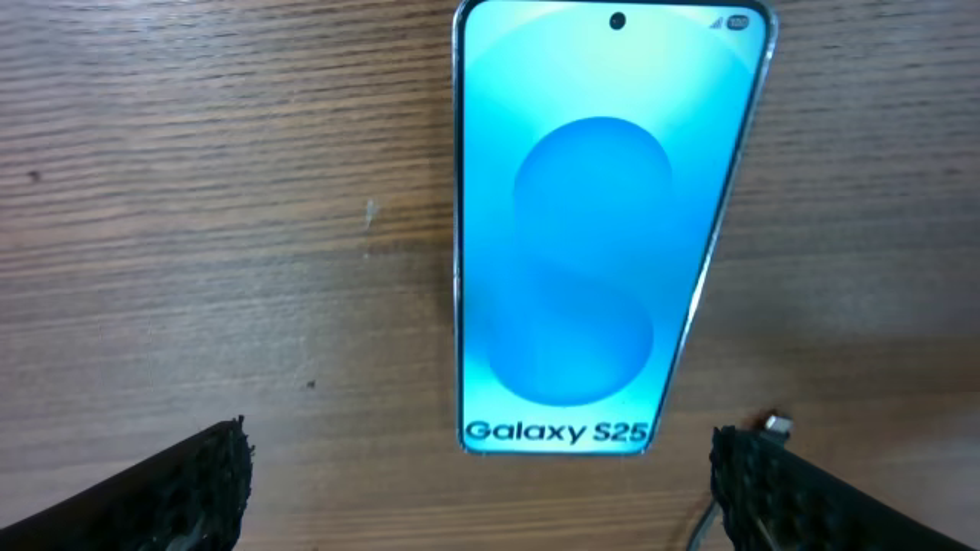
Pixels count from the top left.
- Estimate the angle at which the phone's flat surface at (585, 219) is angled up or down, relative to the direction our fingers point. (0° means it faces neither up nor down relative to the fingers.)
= 5 deg down
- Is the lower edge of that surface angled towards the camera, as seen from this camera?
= No
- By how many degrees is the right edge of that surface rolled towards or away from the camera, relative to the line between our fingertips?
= 1 deg away from the camera
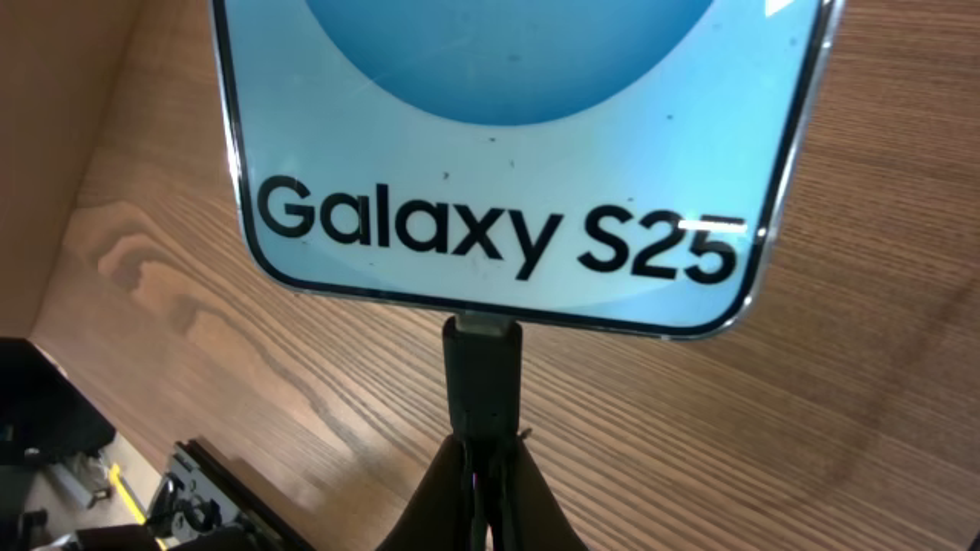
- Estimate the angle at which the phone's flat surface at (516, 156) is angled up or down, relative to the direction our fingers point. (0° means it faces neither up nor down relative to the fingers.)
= 4 deg up
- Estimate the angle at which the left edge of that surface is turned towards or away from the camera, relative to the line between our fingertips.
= 11 deg away from the camera
